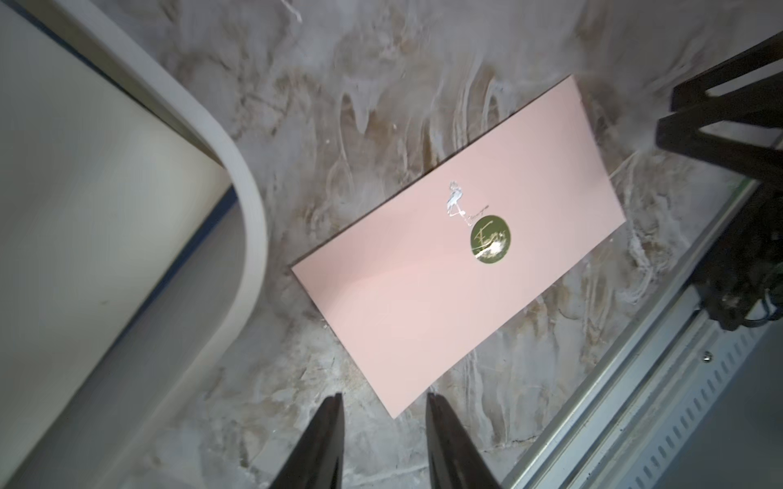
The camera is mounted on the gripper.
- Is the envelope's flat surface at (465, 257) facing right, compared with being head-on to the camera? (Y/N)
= Y
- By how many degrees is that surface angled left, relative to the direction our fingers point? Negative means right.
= -16
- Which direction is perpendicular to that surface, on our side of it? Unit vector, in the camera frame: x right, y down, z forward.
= x=0.28, y=0.06, z=-0.96
